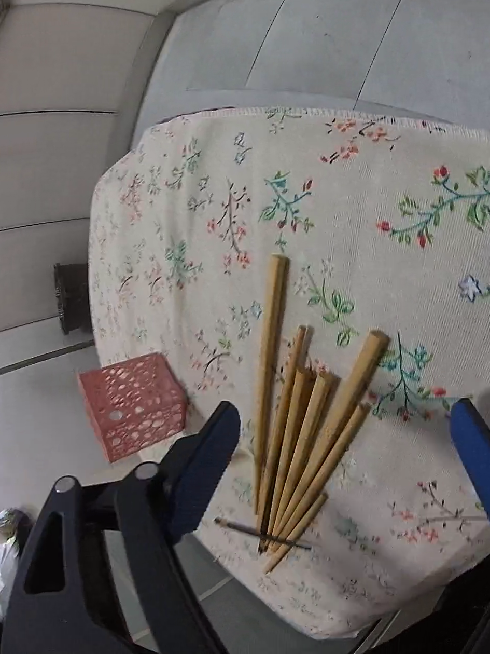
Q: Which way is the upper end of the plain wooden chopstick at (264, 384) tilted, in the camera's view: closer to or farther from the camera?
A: closer
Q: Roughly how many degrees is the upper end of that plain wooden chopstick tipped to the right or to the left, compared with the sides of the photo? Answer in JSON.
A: {"direction": "right", "degrees": 5}
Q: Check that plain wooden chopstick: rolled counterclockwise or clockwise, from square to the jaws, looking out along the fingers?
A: CW
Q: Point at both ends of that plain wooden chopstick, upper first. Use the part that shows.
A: (280, 255) and (257, 513)
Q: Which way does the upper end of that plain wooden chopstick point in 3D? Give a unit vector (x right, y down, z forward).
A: [0.08, -0.90, -0.43]
